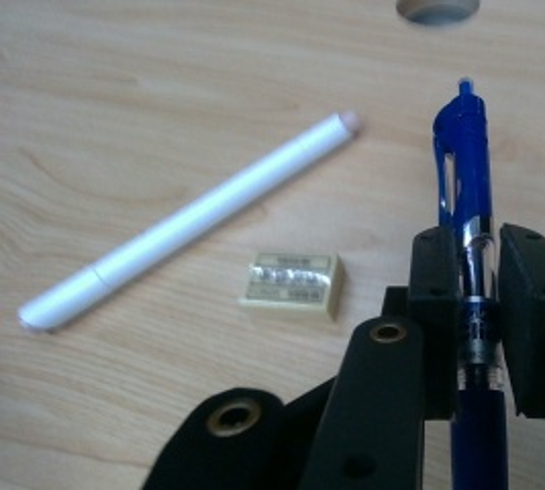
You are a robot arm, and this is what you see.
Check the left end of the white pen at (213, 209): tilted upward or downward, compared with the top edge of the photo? Down
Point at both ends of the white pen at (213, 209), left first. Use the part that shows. (25, 327) and (358, 118)
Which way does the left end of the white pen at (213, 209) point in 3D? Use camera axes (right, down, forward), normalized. [-0.81, 0.59, -0.04]
